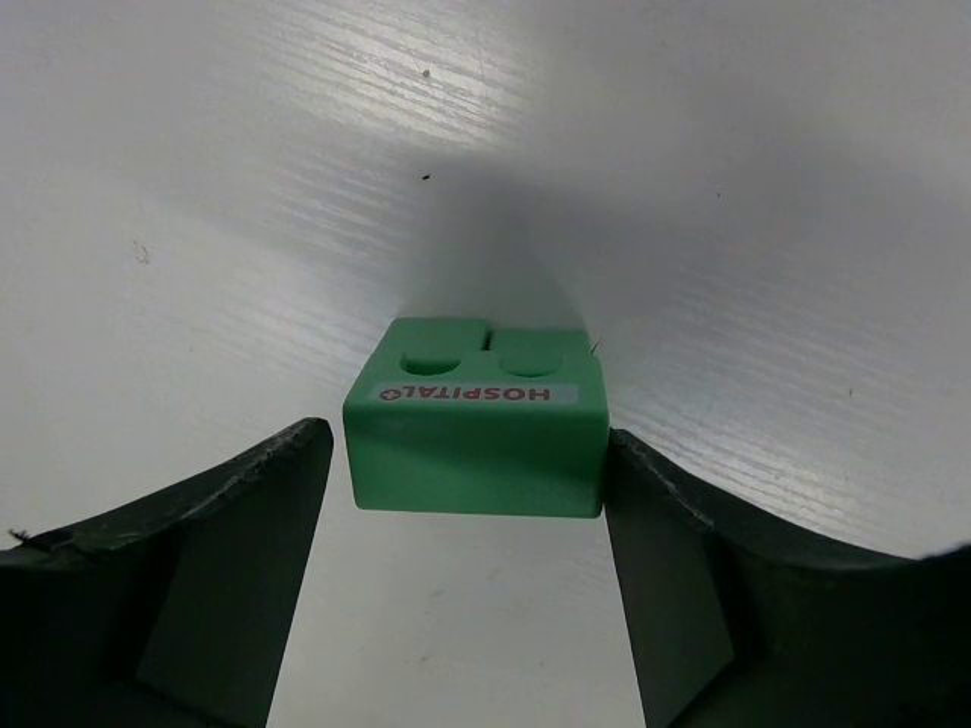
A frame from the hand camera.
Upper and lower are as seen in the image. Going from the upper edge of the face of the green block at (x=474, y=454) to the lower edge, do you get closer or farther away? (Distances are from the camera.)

farther away

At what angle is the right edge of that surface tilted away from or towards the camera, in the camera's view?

towards by 5 deg

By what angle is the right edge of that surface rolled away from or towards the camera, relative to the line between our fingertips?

towards by 3 deg

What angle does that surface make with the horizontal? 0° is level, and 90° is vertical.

5 deg

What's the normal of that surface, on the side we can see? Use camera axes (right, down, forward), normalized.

(-0.07, 0.37, -0.93)

